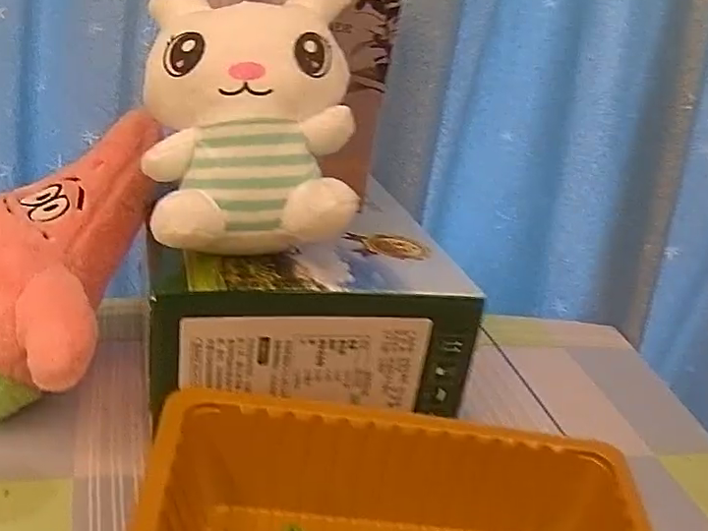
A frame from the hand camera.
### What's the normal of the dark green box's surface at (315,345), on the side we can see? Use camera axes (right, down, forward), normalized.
x=0.27, y=0.35, z=-0.90

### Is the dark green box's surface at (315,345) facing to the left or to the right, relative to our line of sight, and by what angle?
Right by 15°.

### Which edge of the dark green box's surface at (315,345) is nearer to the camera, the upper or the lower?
Upper.

